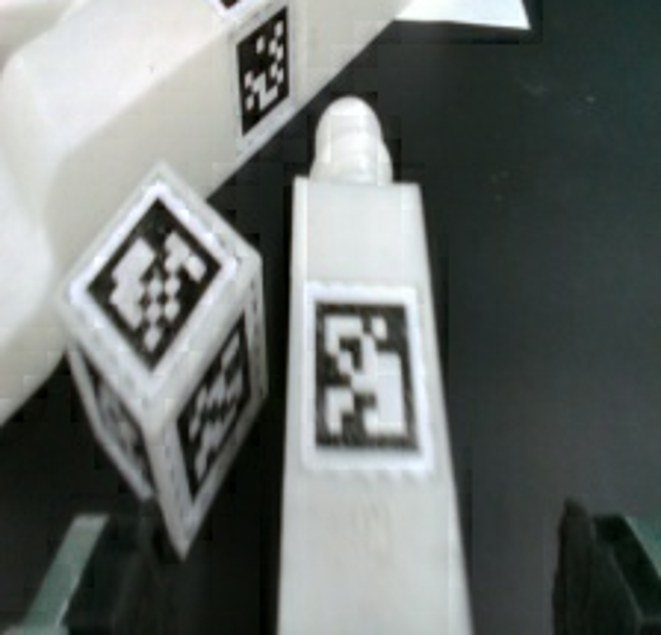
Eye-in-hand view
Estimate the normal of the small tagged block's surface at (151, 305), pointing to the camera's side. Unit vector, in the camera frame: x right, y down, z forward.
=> x=0.04, y=-0.63, z=-0.78
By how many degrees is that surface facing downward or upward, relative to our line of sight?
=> 41 deg up.
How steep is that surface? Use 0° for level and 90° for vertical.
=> 0 deg.
